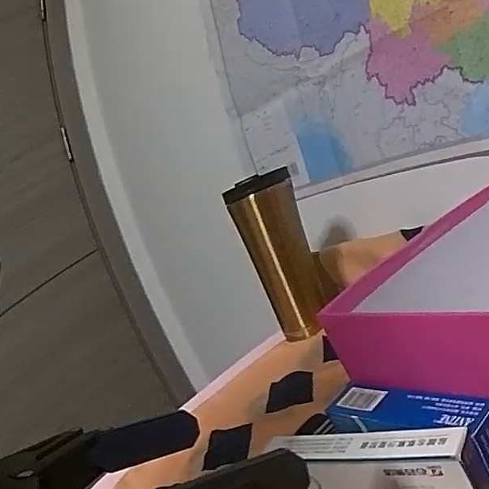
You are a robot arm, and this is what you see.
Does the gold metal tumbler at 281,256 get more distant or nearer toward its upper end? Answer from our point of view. Nearer.
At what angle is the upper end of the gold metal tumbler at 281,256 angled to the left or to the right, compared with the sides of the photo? To the left by 21 deg.
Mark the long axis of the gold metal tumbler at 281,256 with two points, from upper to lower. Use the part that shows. 252,176 and 314,335
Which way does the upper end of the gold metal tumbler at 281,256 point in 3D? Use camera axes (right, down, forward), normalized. (-0.40, -0.90, -0.17)
